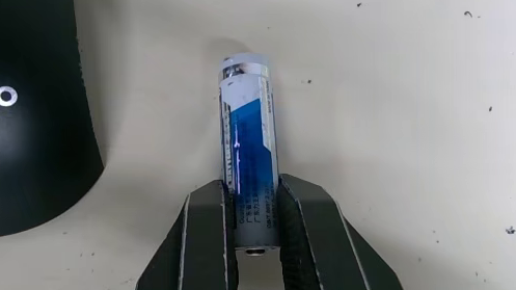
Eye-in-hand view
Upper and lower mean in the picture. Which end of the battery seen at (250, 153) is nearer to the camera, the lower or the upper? lower
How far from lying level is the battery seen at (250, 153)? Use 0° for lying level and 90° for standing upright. 1 deg
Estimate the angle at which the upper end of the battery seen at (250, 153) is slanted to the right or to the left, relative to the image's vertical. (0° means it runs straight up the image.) left by 3 deg
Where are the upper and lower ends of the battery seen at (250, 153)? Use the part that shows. (244, 53) and (256, 253)
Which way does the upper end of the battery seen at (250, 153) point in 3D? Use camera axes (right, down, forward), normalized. x=-0.06, y=-0.96, z=0.28
